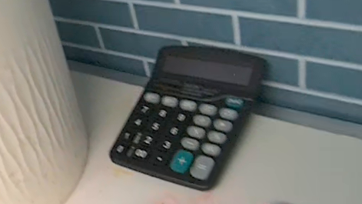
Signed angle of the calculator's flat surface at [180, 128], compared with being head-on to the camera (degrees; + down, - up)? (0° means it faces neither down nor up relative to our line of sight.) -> -36
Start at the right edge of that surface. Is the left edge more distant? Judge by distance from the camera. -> yes
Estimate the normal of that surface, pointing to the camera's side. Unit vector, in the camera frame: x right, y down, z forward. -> (-0.22, -0.61, -0.76)
